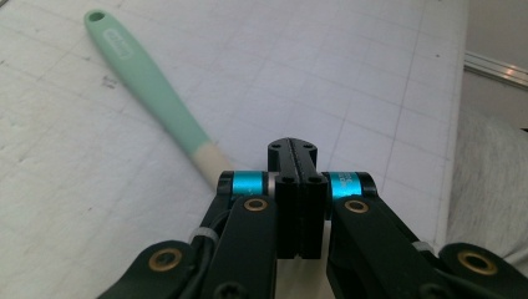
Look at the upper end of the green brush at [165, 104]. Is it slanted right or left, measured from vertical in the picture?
Left
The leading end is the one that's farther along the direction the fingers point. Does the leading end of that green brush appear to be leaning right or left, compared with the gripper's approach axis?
Left
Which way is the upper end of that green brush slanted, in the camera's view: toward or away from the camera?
Away from the camera
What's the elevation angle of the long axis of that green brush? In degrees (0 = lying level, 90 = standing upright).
1°
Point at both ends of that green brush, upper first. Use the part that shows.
[90, 11] and [225, 179]
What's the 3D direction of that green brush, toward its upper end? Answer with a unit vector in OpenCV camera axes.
(-0.64, -0.70, 0.31)
